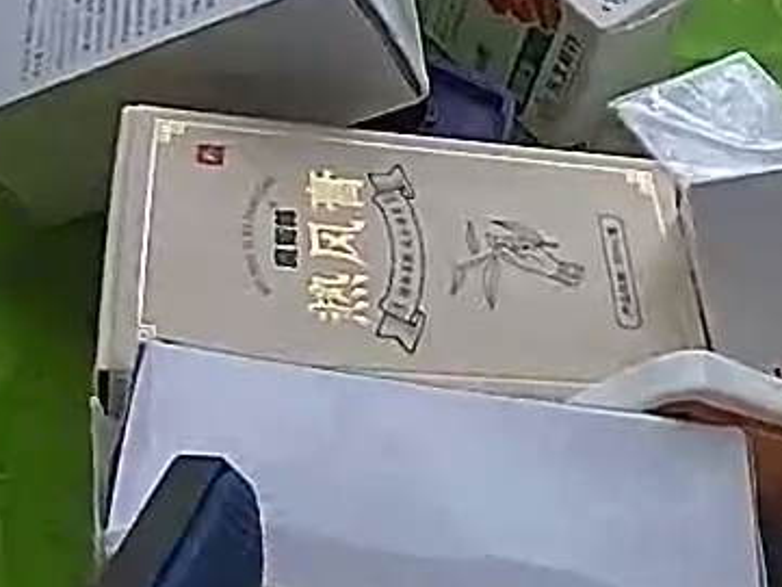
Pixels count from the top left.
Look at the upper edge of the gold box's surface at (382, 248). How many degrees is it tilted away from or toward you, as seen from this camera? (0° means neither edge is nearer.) 36 deg away.
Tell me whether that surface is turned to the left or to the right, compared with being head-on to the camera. Right.
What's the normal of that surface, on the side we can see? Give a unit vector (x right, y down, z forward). [0.21, -0.56, -0.81]
